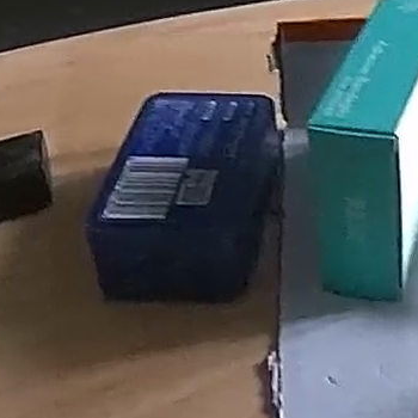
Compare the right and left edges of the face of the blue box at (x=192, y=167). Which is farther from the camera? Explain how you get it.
Normal (right, down, forward): (-0.14, -0.77, -0.63)
Result: The left edge.

